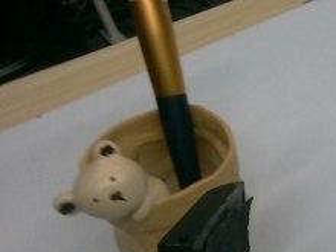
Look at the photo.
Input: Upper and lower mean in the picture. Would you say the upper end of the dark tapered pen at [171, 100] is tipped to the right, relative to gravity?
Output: Yes.
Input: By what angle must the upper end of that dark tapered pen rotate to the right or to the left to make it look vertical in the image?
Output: Turn it to the right by 13 degrees.
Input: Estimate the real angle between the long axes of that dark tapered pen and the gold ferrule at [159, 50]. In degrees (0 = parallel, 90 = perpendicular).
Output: 1 degree.
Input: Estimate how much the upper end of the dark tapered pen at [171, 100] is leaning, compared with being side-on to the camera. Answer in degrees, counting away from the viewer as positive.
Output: -5
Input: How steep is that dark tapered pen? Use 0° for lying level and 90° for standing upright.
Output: 54 degrees.
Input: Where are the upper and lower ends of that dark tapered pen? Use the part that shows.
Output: [148, 0] and [190, 186]
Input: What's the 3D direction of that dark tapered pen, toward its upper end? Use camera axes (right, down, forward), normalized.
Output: [-0.18, -0.97, -0.15]
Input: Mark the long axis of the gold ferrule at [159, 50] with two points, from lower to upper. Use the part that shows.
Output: [169, 95] and [147, 0]
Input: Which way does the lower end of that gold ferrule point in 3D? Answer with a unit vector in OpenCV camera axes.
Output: [0.19, 0.97, 0.12]
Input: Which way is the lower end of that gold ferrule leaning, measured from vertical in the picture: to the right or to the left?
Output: To the right.
